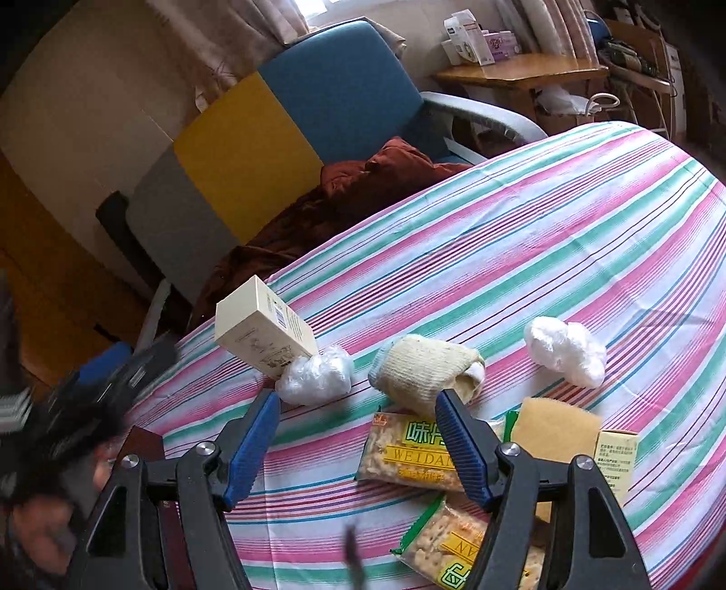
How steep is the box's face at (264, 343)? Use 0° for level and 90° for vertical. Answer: 90°
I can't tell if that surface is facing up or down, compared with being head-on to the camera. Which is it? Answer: down
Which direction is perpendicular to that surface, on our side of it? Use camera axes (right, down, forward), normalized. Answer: [0.32, 0.60, -0.73]
